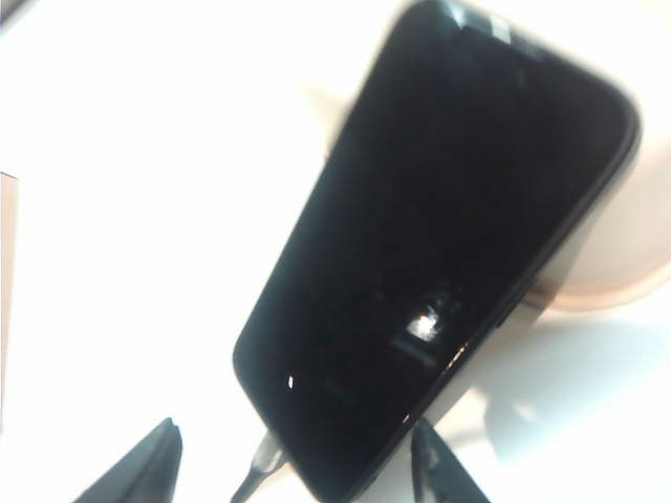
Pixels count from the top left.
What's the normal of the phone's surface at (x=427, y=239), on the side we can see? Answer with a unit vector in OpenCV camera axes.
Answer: x=-0.63, y=0.08, z=-0.77
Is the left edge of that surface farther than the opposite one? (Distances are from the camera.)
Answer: Yes.
